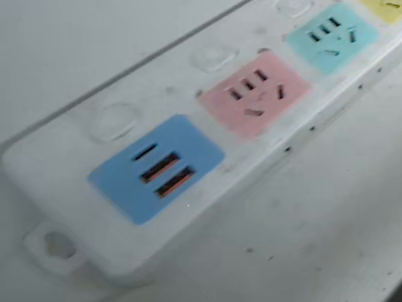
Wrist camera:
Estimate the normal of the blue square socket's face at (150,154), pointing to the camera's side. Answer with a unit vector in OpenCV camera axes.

(-0.21, -0.36, -0.91)

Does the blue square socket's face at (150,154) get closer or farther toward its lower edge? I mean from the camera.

closer

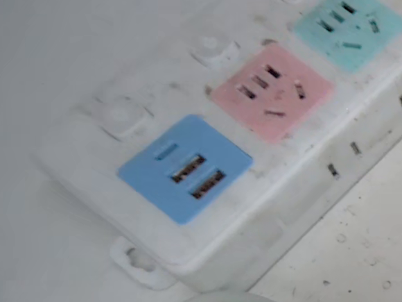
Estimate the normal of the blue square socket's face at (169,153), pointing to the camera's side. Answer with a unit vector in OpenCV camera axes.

(-0.47, -0.58, -0.67)

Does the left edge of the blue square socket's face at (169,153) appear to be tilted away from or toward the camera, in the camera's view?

away from the camera

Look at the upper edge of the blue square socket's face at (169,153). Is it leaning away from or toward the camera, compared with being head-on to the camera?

away from the camera

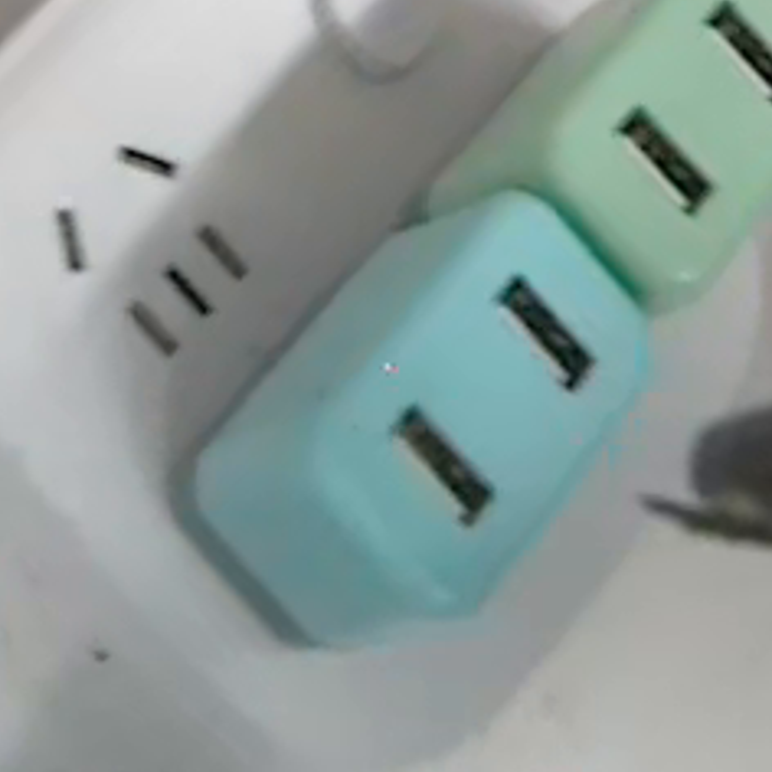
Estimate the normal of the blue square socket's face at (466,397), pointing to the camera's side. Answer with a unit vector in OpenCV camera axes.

(0.40, -0.10, -0.91)

